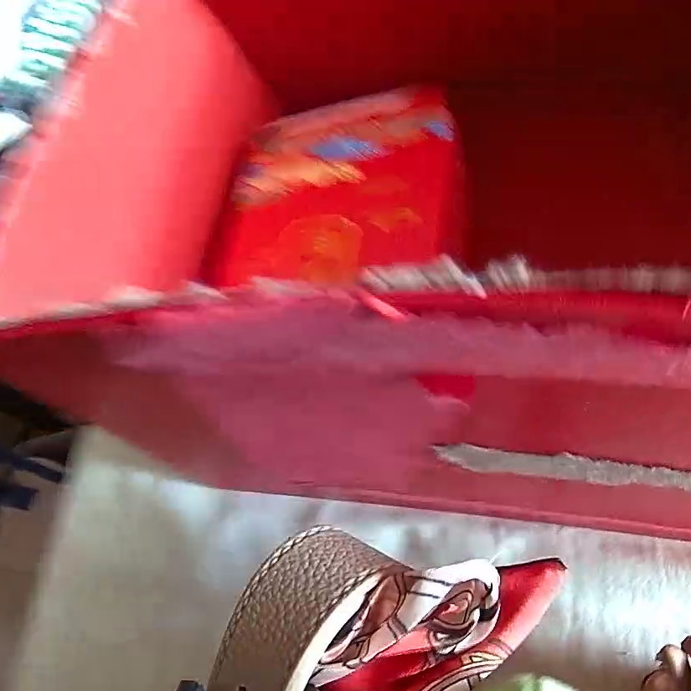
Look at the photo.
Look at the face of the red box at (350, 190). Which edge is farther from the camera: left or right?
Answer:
left
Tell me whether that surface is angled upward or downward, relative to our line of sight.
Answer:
up
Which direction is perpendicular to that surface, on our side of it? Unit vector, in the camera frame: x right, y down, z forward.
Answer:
x=-0.35, y=-0.47, z=-0.81
